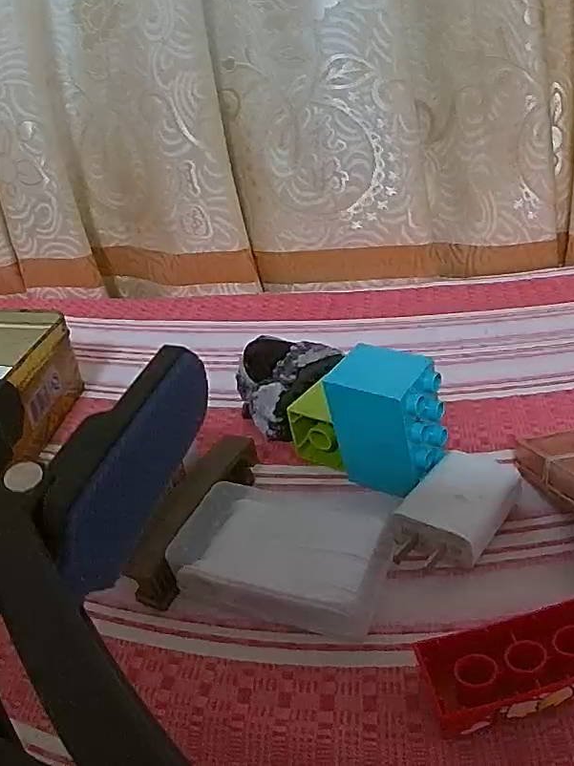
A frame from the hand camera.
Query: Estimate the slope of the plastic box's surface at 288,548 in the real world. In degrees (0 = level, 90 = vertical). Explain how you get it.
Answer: Normal (right, down, forward): x=-0.15, y=-0.86, z=-0.49
Up: x=-0.14, y=-0.85, z=-0.51
Result: 1°.
